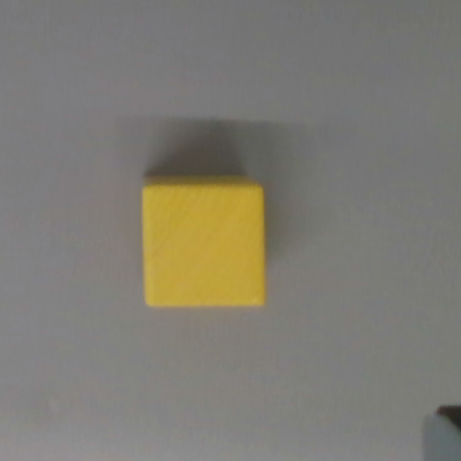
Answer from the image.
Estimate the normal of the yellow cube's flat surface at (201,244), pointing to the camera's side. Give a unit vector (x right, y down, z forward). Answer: (0.11, 0.04, -0.99)
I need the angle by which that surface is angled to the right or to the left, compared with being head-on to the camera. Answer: 4° right
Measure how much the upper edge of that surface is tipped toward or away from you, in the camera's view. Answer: 3° toward
